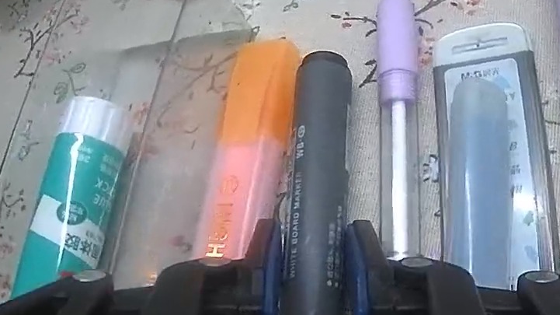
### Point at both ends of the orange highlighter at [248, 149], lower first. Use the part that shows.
[225, 264] and [272, 35]

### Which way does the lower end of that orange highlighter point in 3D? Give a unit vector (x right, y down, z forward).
(-0.16, 0.90, -0.41)

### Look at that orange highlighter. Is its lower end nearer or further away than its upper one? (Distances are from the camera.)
nearer

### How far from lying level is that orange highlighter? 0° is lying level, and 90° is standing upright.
4°

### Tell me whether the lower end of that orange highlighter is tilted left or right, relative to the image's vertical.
left

